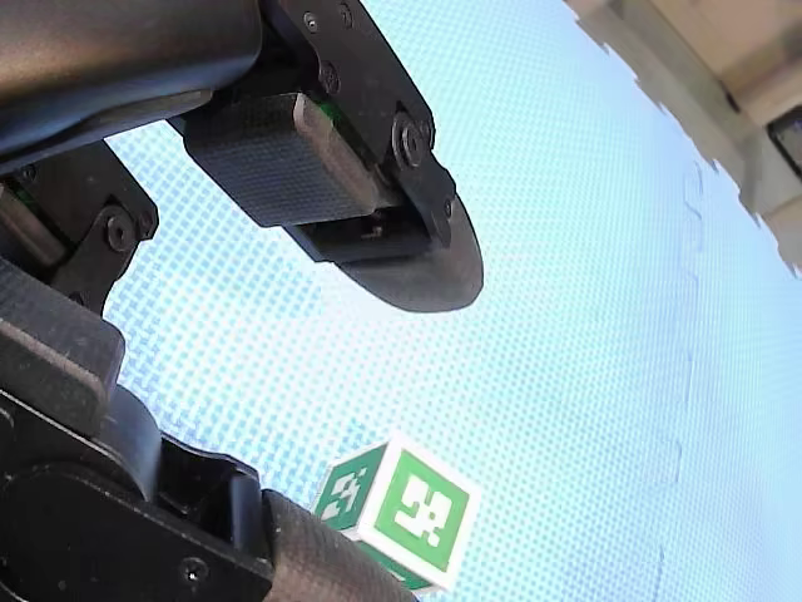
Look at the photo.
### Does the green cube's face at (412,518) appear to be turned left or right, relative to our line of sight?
right

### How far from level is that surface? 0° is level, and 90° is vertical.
2°

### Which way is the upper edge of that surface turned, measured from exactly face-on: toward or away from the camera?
away from the camera

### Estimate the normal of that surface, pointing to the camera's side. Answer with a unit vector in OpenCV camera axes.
(0.61, -0.37, -0.70)

